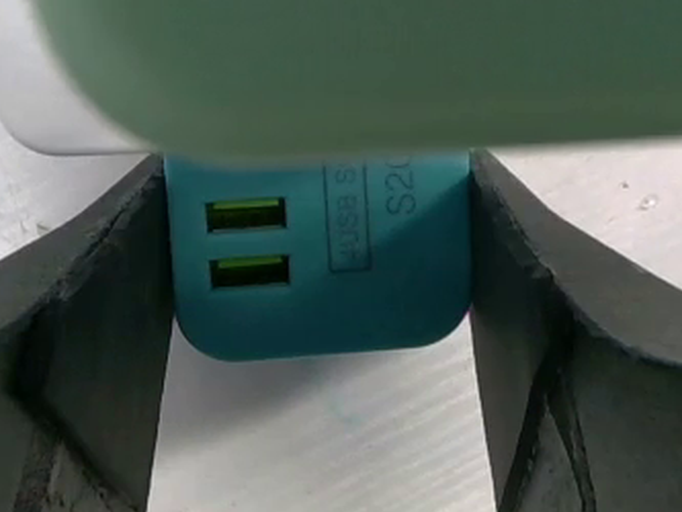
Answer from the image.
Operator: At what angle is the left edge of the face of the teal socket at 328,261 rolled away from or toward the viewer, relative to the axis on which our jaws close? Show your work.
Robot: Normal (right, down, forward): x=0.08, y=0.19, z=-0.98
Line between the fingertips: x=1.00, y=0.01, z=-0.02
Result: 6 degrees toward
